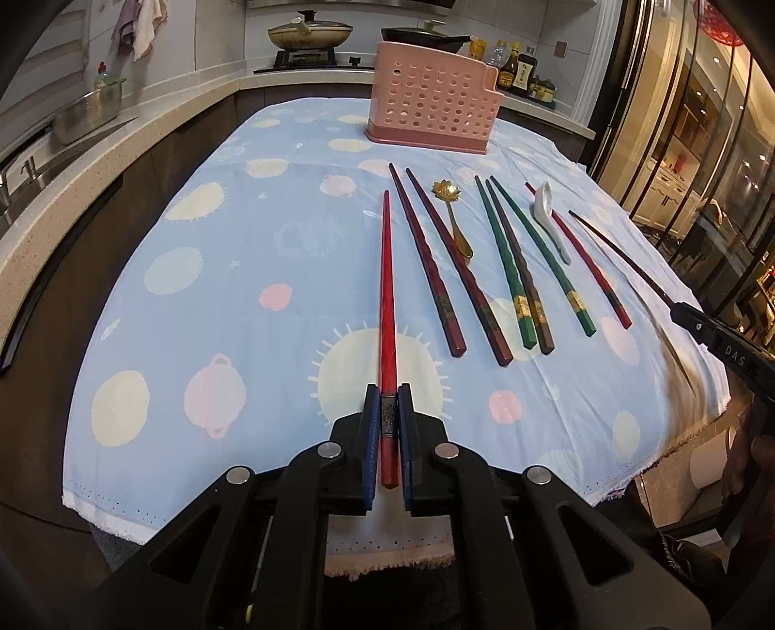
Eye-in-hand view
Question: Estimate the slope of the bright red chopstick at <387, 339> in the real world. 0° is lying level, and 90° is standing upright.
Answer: 4 degrees

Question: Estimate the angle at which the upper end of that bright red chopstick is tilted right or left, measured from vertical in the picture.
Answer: 1 degree left

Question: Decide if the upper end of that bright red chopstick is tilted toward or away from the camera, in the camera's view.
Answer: away from the camera

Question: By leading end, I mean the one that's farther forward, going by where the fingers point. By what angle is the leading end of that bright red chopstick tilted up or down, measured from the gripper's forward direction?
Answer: 32 degrees up

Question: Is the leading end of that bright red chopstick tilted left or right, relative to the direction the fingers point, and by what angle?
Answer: 0 degrees

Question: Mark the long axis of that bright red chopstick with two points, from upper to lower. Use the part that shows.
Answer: <385, 190> and <389, 488>

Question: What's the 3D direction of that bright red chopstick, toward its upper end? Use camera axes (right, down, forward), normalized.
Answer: (-0.01, -0.74, 0.67)

